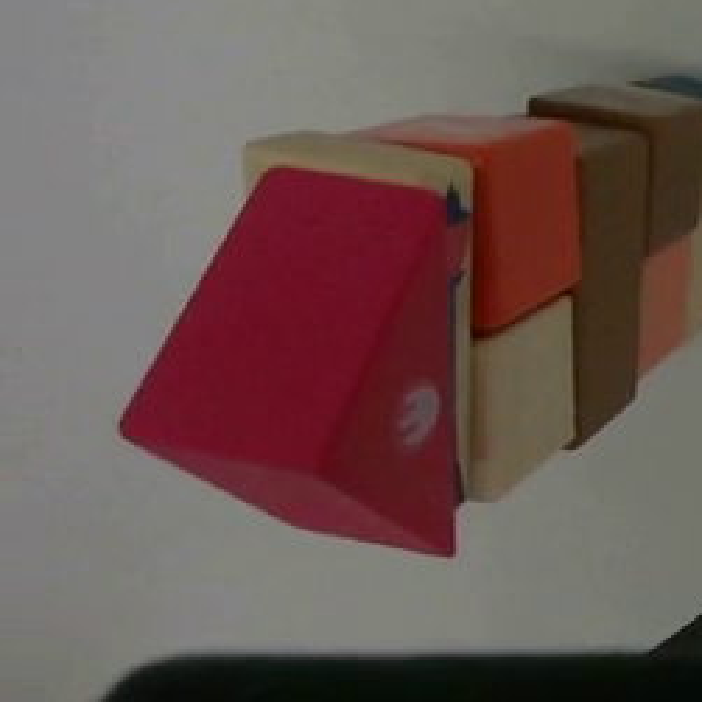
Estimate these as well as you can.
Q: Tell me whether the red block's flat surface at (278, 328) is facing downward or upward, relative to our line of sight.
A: Up.
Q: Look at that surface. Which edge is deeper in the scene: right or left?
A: Left.
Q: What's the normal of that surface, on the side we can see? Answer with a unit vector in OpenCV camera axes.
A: [-0.44, -0.39, -0.81]
